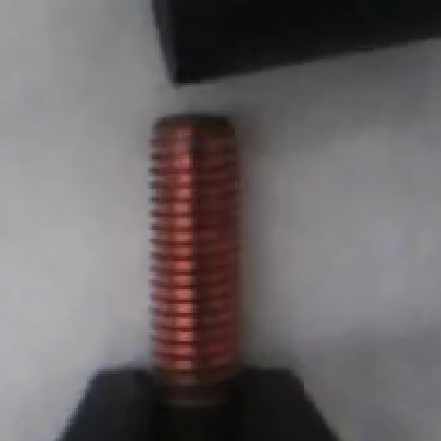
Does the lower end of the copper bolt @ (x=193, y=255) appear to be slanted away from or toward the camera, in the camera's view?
away
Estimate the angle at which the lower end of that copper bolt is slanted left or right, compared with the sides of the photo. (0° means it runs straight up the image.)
1° right
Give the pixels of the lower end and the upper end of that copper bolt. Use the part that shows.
(x=196, y=398) and (x=190, y=116)
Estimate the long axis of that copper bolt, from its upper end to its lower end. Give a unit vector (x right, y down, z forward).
x=0.02, y=0.99, z=0.12
